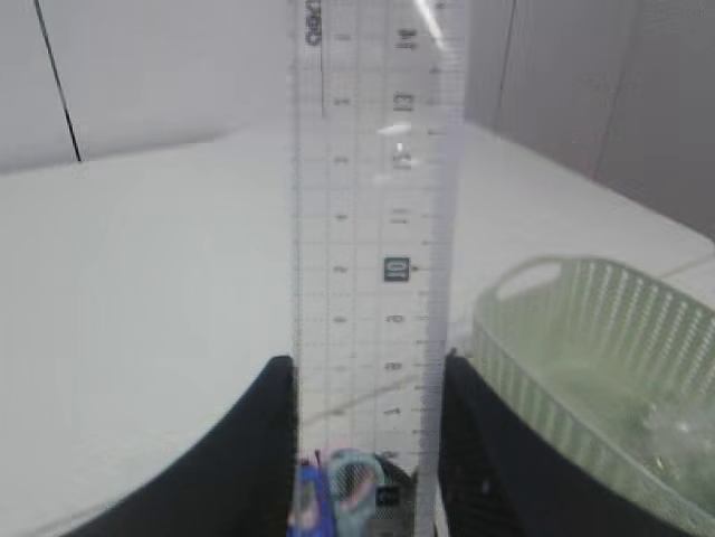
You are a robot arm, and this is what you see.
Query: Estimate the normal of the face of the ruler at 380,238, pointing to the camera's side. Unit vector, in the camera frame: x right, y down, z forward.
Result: x=-0.01, y=0.26, z=-0.96
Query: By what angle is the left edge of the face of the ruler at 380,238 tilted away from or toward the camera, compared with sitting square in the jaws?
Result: 0 deg.
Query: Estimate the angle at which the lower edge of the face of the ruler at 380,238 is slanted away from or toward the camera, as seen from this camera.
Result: Away by 12 deg.
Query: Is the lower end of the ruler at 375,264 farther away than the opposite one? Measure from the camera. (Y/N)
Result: Y
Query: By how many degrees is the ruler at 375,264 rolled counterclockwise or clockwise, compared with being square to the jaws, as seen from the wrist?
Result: Counterclockwise by 1 deg.
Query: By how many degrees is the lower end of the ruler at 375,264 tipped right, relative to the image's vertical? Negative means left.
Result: 0
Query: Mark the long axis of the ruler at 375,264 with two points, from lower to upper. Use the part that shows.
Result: 375,534 and 375,0
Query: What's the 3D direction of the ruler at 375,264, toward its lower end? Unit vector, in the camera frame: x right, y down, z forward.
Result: x=0.01, y=0.96, z=0.26
